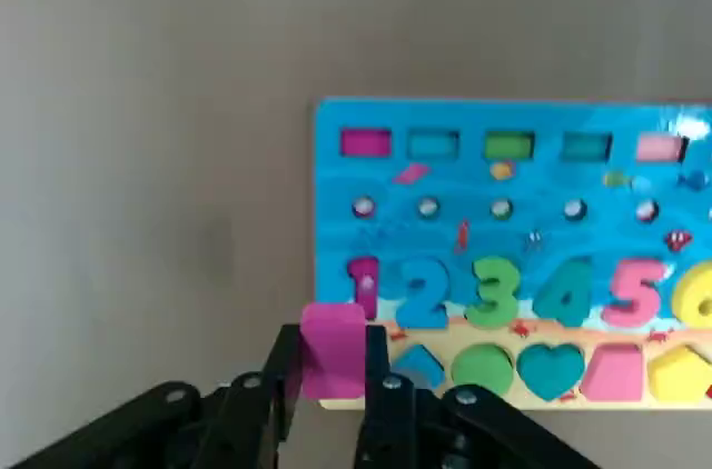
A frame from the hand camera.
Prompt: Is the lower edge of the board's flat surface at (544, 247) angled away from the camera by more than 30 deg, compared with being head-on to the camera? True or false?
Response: false

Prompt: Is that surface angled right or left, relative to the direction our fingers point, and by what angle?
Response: 2 deg right

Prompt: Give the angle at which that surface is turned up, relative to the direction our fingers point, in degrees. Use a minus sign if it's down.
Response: -8

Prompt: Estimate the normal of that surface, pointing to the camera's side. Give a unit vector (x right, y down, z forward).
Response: (0.01, 0.31, -0.95)

